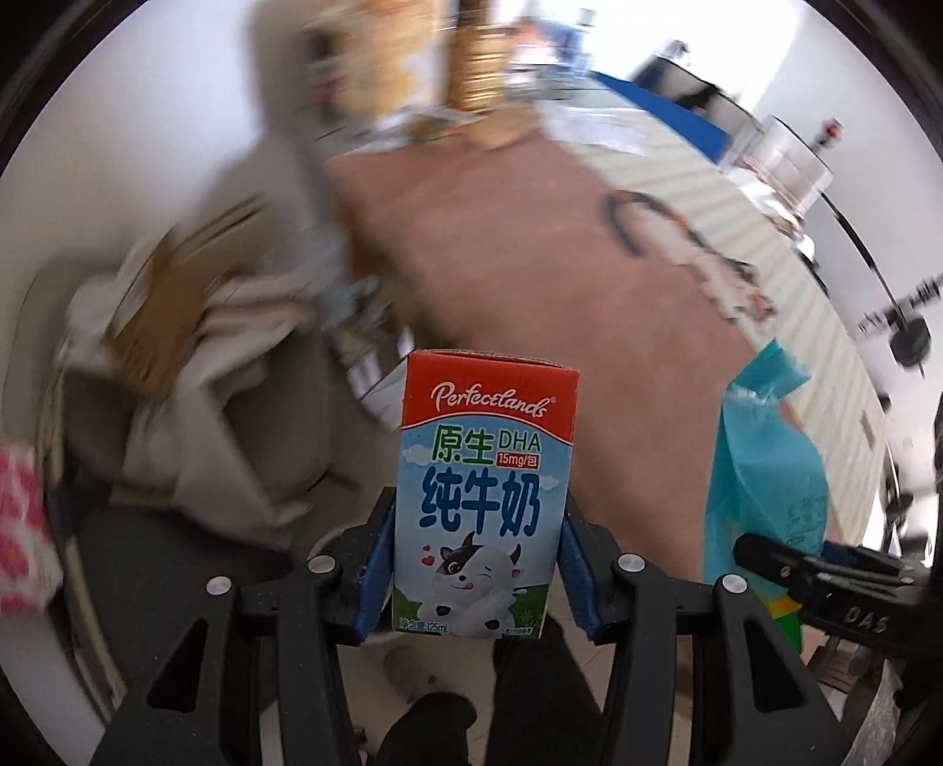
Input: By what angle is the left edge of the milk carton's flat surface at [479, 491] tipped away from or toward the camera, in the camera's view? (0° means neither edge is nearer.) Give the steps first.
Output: Normal (right, down, forward): [0.04, -0.05, -1.00]
Result: 3° toward
